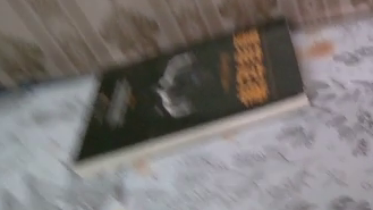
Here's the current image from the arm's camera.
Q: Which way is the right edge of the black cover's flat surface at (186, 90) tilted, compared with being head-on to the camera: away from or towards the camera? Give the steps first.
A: Normal (right, down, forward): [-0.40, -0.69, -0.60]
Result: towards
